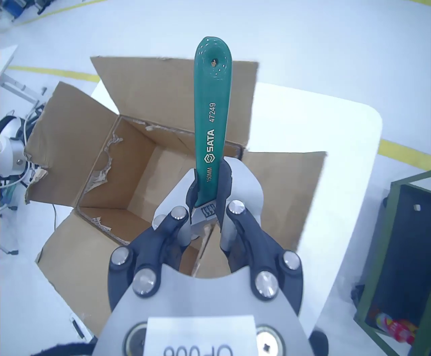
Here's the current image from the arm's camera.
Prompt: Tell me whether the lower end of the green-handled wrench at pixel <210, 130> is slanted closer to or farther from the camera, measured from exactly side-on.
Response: Farther from the camera.

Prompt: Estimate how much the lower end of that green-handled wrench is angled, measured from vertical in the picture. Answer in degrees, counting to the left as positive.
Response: 3

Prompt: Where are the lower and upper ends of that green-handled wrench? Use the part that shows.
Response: <205, 207> and <214, 37>

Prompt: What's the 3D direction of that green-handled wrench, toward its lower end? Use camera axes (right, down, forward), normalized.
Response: [-0.07, 0.84, 0.54]

